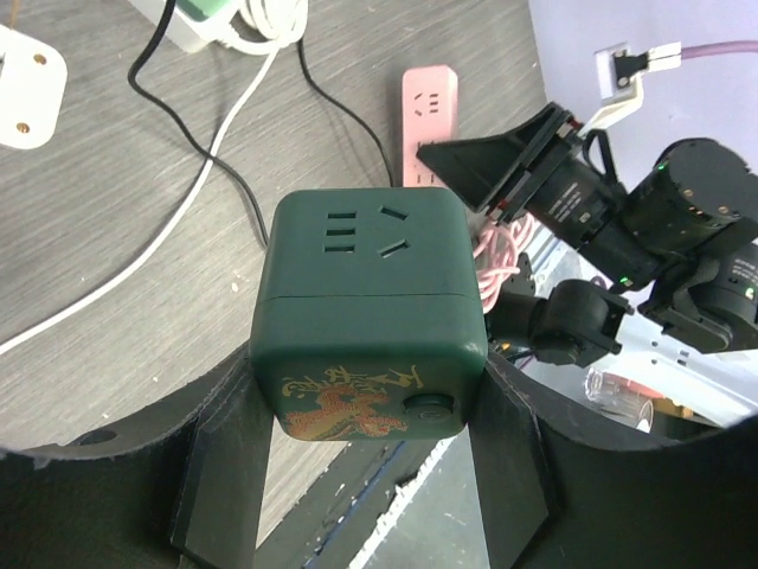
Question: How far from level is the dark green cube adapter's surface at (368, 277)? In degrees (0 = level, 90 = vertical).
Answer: 62°.

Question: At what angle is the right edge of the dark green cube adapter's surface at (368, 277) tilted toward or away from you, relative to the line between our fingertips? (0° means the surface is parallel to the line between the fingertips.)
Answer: Toward by 1°.

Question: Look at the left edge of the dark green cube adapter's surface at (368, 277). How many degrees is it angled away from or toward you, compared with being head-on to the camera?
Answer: Away by 2°.

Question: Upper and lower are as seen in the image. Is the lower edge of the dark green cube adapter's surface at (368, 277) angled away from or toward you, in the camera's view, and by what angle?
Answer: Toward by 40°.

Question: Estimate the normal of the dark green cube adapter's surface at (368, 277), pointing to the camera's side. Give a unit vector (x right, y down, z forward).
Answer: x=-0.01, y=-0.63, z=-0.78

